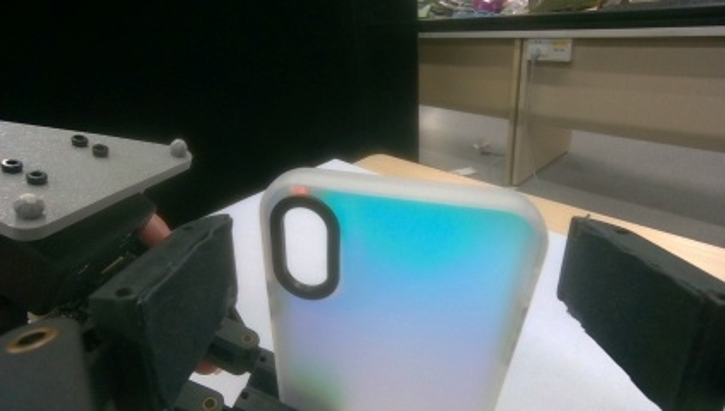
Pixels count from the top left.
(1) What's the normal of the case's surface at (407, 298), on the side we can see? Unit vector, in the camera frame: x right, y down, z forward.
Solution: [-0.16, 0.44, -0.88]
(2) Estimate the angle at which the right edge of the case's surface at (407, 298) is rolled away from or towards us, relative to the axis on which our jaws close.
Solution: 10° towards
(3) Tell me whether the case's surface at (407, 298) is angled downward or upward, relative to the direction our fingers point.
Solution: down
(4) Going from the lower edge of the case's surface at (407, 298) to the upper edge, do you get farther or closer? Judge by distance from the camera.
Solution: closer
